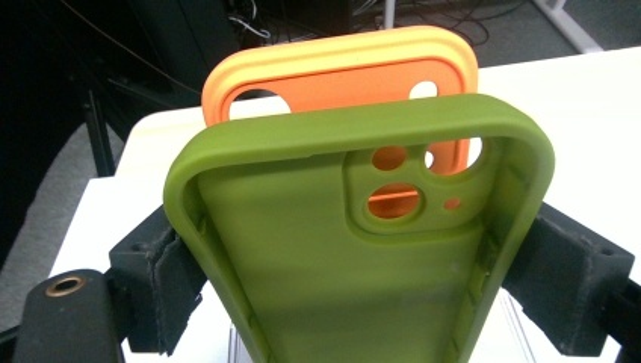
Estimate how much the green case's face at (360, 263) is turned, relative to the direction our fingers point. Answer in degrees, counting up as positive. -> -16
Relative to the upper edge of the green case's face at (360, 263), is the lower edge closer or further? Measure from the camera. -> Further
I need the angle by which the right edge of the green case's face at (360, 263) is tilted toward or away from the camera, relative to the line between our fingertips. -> 2° away
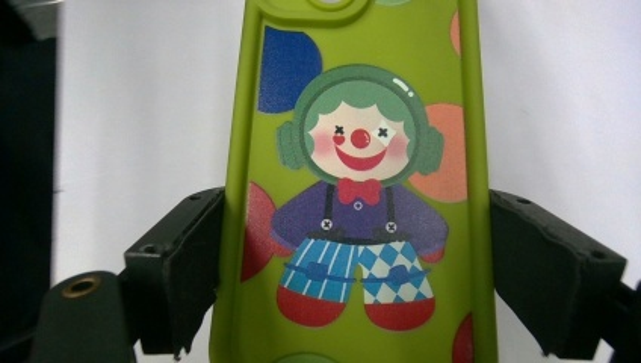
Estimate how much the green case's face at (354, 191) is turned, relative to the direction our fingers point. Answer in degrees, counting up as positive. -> 29
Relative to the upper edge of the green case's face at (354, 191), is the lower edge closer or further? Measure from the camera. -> Closer
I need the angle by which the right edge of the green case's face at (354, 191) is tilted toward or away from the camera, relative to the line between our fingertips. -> 0°
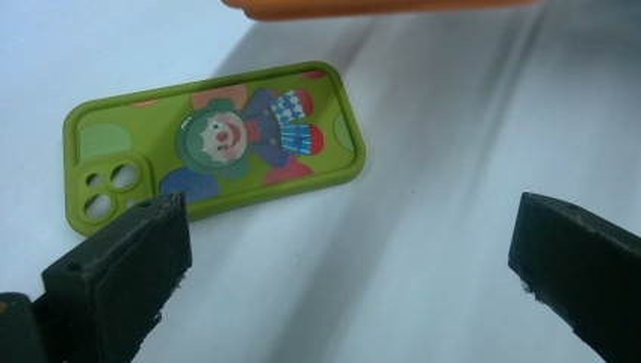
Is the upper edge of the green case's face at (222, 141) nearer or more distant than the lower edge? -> More distant
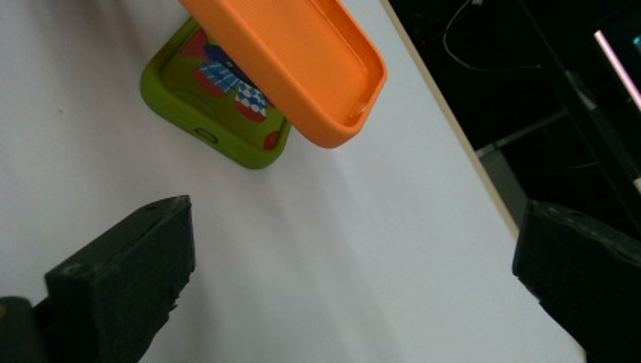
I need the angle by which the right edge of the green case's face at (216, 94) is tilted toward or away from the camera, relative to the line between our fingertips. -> 39° away
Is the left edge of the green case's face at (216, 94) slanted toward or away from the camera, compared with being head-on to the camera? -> Toward
